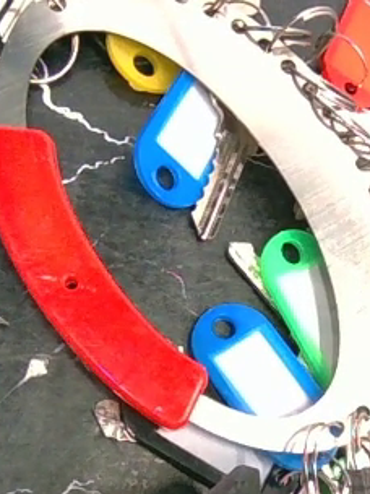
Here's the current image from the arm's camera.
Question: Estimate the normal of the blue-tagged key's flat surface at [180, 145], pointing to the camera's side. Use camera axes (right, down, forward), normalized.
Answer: (0.50, -0.12, -0.86)

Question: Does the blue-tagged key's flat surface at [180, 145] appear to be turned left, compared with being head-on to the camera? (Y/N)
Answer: N

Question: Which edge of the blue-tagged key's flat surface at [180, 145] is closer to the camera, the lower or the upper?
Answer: the lower edge

